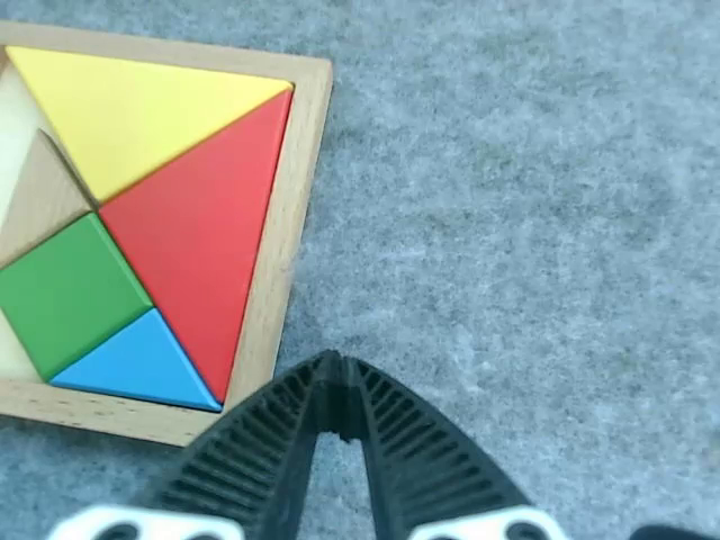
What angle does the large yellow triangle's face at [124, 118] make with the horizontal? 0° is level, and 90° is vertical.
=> 1°.
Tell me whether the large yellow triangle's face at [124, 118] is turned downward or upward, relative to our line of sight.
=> Upward.
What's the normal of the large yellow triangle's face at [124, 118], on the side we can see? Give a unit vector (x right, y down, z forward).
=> x=-0.04, y=-0.27, z=-0.96
